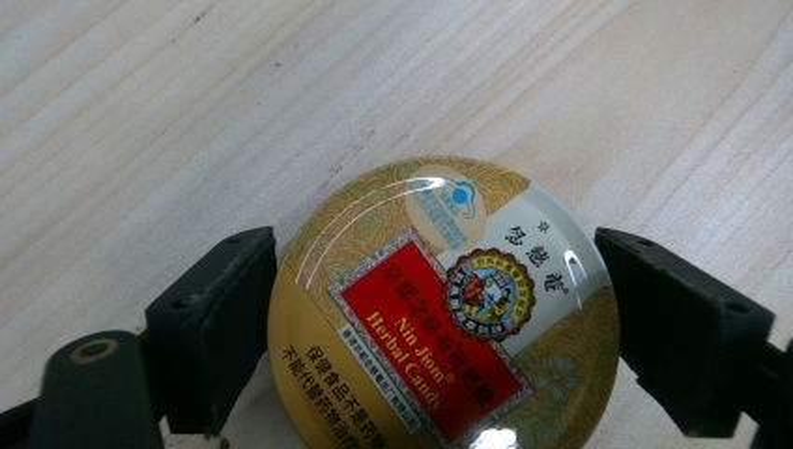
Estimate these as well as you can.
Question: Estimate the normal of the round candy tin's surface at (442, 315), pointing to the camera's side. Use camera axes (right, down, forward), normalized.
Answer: [-0.01, -0.08, -1.00]

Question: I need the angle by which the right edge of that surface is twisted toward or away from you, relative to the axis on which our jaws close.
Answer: 0°

